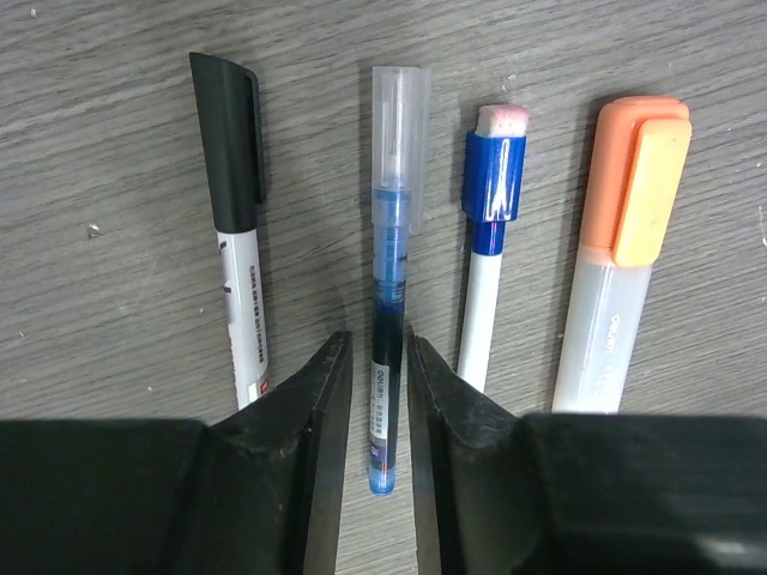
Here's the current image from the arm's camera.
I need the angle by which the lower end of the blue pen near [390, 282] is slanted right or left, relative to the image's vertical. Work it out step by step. Ends: lower [380, 494]; upper [400, 66]
Result: left by 3 deg
